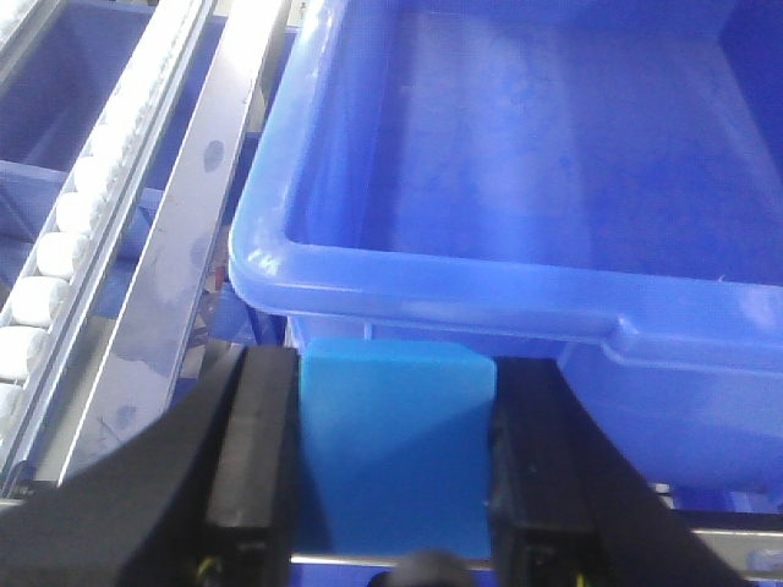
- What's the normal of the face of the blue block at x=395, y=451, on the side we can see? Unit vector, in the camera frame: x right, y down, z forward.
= (0.02, 0.15, -0.99)
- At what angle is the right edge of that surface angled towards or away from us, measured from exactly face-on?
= 2° away from us
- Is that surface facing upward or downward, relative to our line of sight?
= downward
